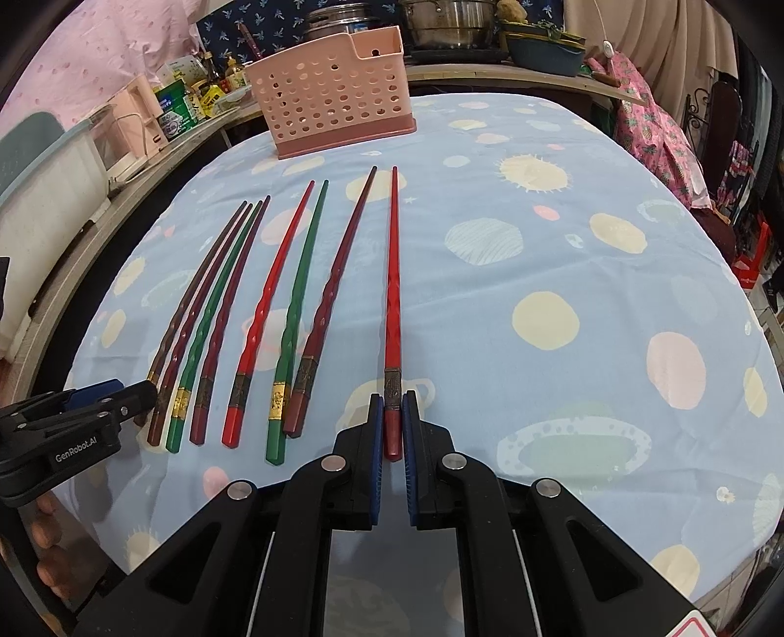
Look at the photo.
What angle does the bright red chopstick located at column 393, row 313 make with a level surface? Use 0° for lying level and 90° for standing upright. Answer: 1°.
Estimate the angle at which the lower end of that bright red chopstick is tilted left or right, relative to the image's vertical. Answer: 0°.
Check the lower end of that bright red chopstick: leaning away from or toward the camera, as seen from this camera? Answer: Toward.
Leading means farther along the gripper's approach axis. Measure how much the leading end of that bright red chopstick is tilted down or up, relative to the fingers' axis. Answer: 40° up.
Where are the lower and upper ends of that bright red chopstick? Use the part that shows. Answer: column 392, row 461 and column 394, row 166
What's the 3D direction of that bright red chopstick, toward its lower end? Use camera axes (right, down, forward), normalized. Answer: (-0.01, 0.80, -0.60)
